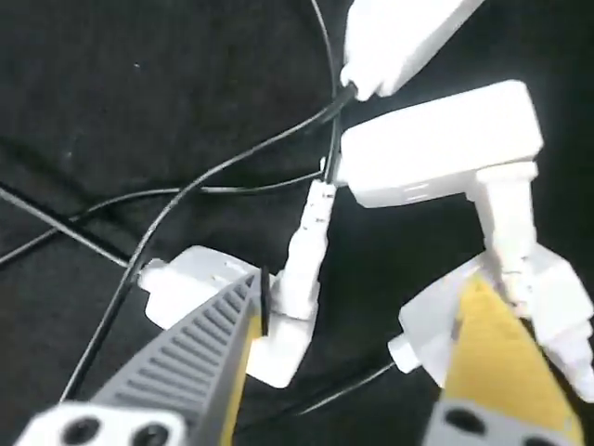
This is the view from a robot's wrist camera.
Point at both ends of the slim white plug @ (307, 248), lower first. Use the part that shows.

(289, 317) and (325, 182)

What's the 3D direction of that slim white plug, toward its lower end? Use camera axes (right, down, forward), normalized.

(-0.26, 0.97, 0.02)

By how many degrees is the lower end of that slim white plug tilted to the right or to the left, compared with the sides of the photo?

15° left

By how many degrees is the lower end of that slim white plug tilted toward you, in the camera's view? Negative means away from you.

-4

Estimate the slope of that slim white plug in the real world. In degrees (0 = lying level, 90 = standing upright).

10°

